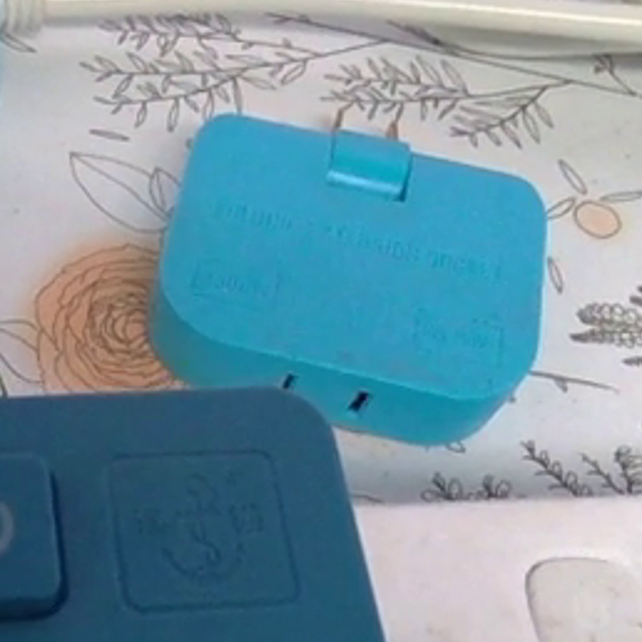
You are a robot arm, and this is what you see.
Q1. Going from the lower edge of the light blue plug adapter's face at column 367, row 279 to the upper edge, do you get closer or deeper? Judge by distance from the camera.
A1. Deeper.

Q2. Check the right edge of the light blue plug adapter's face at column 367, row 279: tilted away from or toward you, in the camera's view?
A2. Away.

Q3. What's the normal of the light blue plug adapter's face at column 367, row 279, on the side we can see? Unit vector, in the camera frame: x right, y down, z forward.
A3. x=0.27, y=-0.58, z=-0.77

